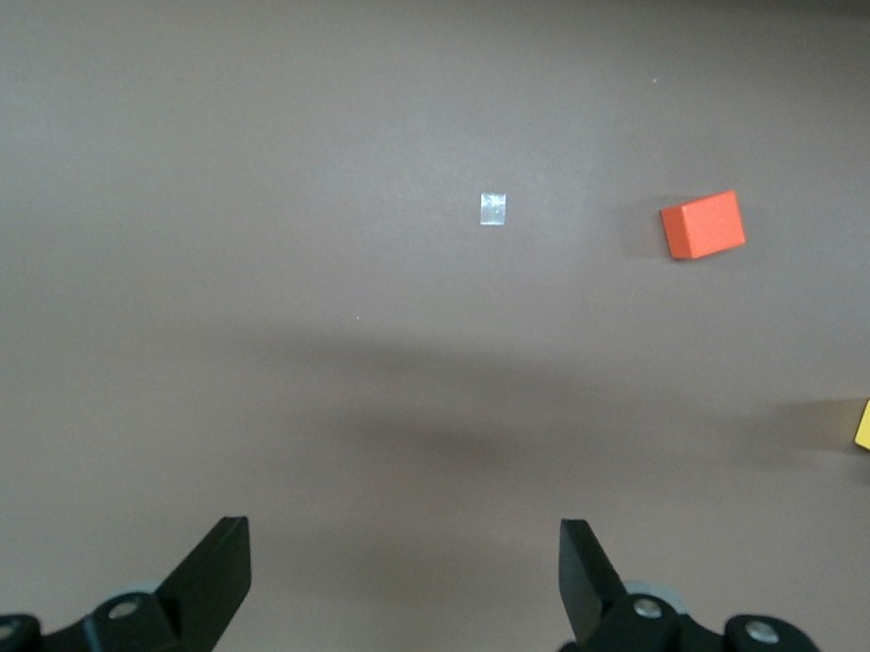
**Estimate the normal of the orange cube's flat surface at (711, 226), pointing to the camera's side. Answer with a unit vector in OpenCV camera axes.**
[-0.04, 0.15, -0.99]

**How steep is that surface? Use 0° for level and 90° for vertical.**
0 deg

